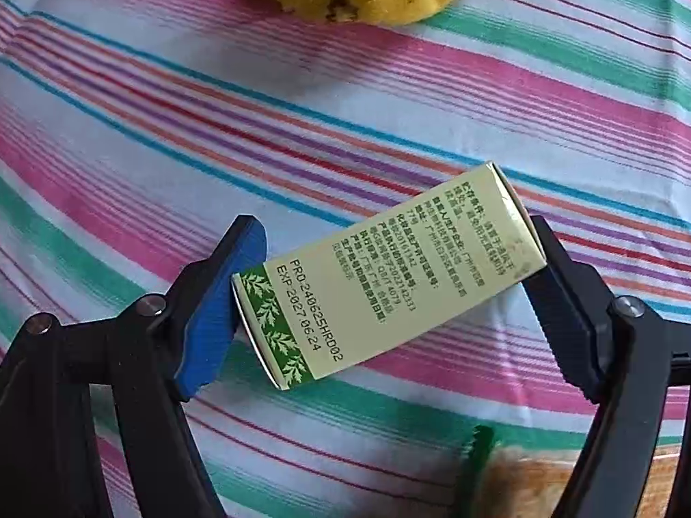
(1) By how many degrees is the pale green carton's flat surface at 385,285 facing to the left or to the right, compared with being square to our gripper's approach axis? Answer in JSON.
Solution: {"direction": "none", "degrees": 0}
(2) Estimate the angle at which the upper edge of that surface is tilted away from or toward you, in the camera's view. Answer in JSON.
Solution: {"direction": "away", "degrees": 2}
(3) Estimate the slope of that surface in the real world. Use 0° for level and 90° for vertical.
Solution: 2 deg
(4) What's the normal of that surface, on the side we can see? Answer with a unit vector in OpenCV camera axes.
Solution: (-0.09, -0.10, -0.99)
